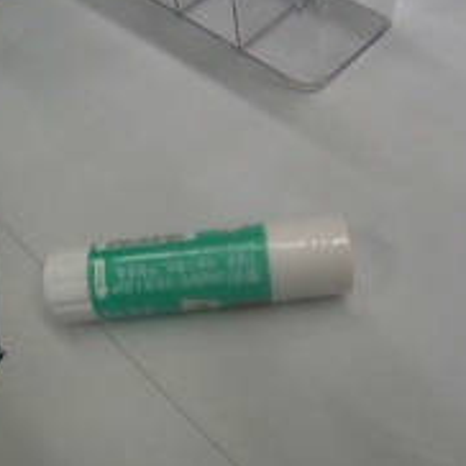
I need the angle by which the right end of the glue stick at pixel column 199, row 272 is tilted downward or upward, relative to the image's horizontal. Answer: 8° up
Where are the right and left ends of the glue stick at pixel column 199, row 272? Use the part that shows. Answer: column 351, row 252 and column 45, row 292
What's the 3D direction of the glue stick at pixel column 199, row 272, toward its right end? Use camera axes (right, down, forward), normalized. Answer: [0.99, -0.14, -0.03]
